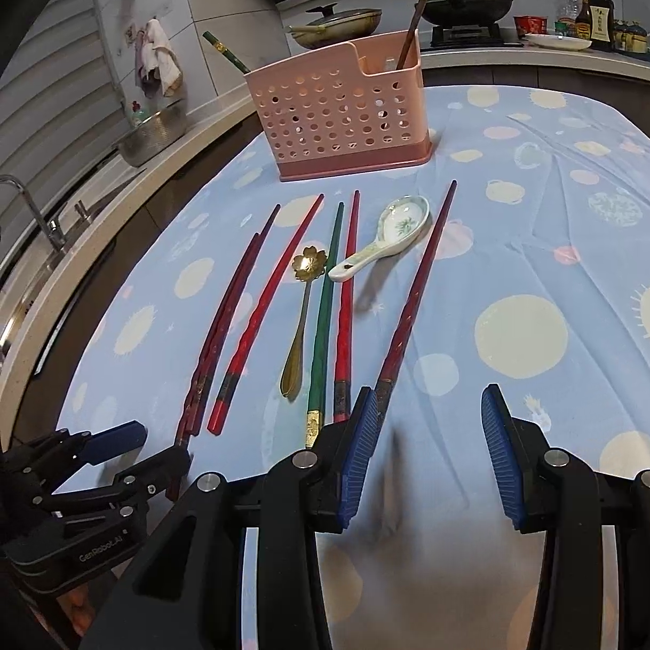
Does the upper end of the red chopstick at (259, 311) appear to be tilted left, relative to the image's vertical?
no
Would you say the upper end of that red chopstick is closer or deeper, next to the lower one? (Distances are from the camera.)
deeper
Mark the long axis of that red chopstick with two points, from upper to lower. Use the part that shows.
(322, 194) and (213, 433)
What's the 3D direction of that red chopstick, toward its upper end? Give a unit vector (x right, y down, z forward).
x=0.26, y=-0.80, z=0.55
